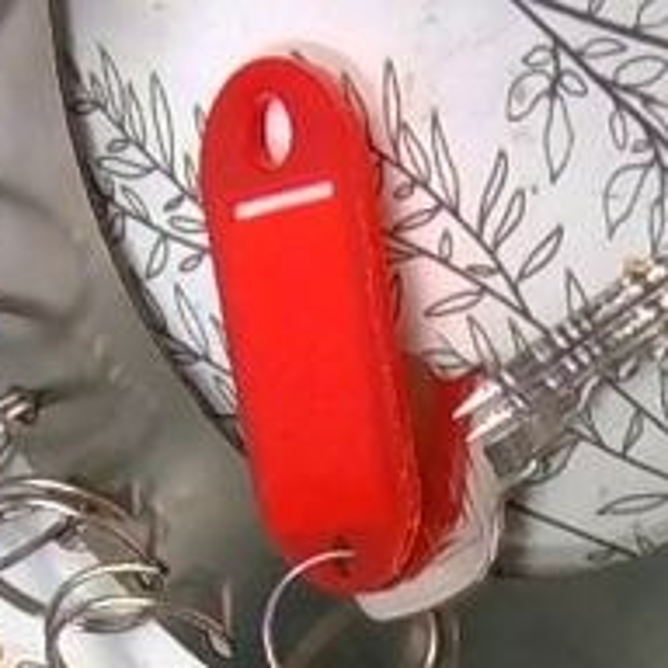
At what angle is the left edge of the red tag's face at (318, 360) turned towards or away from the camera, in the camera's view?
36° away
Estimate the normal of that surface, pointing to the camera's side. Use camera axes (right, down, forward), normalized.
[-0.57, 0.02, -0.82]
